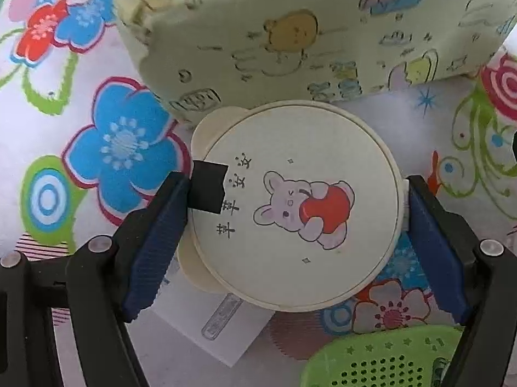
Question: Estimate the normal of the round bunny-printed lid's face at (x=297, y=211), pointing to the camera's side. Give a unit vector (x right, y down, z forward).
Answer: [-0.20, -0.12, -0.97]

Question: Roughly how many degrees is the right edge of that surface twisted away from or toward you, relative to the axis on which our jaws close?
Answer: 7° toward.

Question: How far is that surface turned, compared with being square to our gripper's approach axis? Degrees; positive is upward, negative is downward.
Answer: 40

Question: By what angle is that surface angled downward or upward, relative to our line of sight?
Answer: 4° up.

